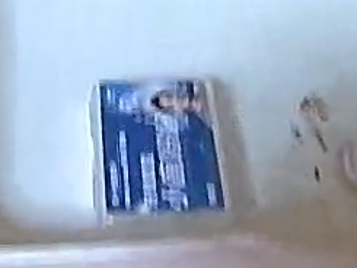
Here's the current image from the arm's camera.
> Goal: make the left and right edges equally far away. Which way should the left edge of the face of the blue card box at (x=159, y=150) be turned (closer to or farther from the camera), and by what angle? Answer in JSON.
{"turn": "farther", "degrees": 6}
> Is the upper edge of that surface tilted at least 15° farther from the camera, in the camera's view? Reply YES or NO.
YES
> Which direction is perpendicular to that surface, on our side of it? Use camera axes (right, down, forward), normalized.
[0.10, -0.61, -0.79]
